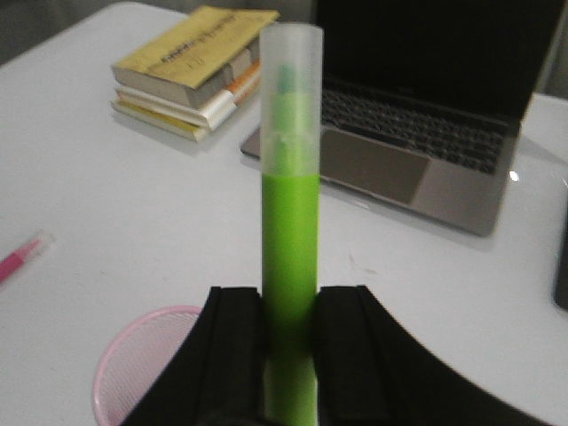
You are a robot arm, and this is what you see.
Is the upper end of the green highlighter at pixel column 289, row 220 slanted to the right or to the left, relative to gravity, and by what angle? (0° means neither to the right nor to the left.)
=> Right by 4 deg.
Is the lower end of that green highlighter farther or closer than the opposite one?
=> Farther.
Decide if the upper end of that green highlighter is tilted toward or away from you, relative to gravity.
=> Away.
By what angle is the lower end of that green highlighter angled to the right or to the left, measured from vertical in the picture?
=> 0 deg.
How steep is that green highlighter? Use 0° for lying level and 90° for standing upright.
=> 55 deg.
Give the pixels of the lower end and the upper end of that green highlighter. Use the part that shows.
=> column 287, row 425 and column 291, row 23
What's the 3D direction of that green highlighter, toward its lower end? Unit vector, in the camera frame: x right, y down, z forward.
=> [-0.01, 0.98, 0.22]
